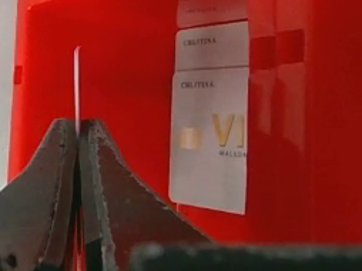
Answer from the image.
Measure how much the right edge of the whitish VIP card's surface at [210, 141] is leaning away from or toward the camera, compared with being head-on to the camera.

Toward by 41 deg.

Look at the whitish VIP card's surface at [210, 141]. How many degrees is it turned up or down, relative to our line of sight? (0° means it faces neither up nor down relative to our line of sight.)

Up by 2 deg.

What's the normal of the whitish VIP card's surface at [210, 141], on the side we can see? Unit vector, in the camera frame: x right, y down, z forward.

x=-0.69, y=-0.03, z=-0.72

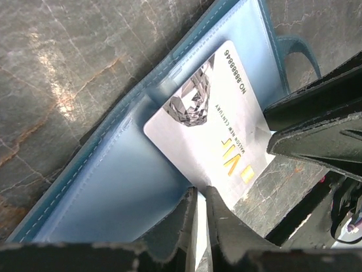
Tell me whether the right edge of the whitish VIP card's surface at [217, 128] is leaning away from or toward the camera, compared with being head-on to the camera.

Away.

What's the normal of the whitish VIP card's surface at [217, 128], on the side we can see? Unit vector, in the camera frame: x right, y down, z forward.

x=0.57, y=0.31, z=-0.76

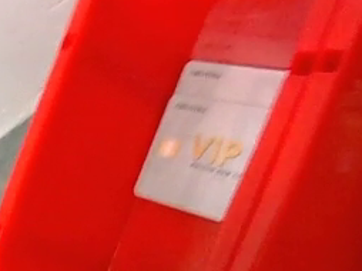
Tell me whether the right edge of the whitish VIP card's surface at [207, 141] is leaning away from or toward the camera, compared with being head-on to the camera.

Toward.

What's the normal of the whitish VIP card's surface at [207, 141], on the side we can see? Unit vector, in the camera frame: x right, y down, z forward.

x=-0.50, y=-0.37, z=-0.79

